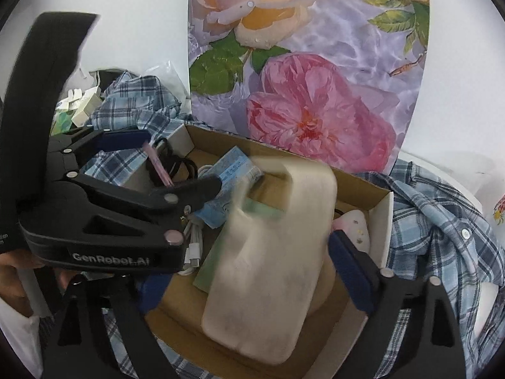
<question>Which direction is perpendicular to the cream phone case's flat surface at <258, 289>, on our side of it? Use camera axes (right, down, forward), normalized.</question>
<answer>(-0.27, -0.43, -0.86)</answer>
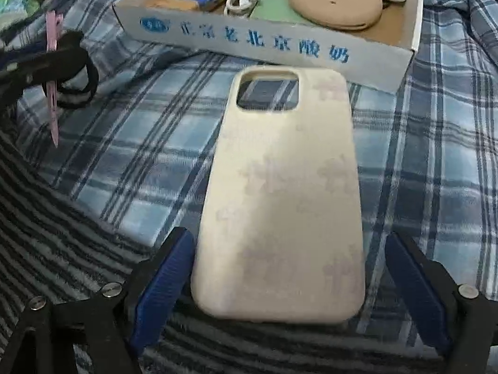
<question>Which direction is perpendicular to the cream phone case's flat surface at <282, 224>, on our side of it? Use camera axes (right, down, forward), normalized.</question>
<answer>(-0.15, -0.54, -0.83)</answer>
